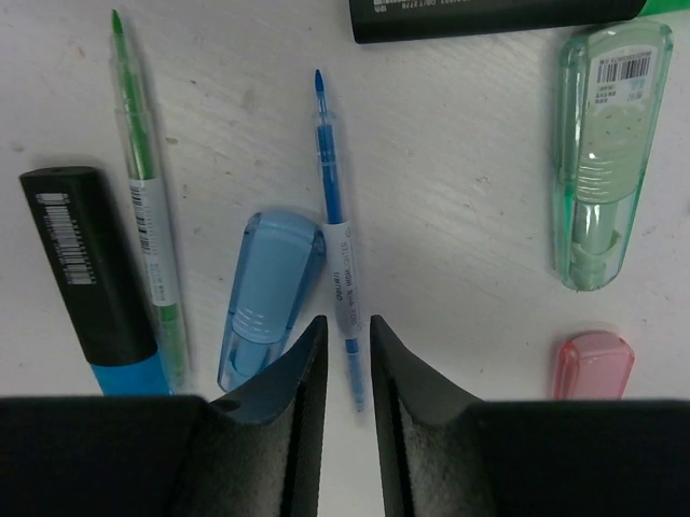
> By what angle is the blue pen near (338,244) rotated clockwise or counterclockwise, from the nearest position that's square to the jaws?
6 deg counterclockwise
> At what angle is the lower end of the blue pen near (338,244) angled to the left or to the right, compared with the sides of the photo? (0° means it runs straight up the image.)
7 deg to the right
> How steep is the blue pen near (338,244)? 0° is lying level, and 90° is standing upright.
1 deg
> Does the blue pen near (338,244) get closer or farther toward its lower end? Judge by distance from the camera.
Farther
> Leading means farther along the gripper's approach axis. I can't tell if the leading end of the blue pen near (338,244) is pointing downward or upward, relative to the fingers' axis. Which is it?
Upward
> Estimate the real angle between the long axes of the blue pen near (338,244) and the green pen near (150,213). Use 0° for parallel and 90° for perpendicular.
9 deg
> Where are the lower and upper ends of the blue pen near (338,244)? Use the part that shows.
(360,411) and (316,70)
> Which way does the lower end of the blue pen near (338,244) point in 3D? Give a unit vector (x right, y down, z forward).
(0.11, 0.88, 0.46)
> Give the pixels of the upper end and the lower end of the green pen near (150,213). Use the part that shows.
(117,10) and (181,389)
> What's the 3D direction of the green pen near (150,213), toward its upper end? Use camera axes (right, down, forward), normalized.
(0.05, -0.89, -0.45)
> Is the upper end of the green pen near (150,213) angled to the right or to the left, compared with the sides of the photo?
To the left
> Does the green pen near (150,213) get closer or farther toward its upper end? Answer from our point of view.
Closer
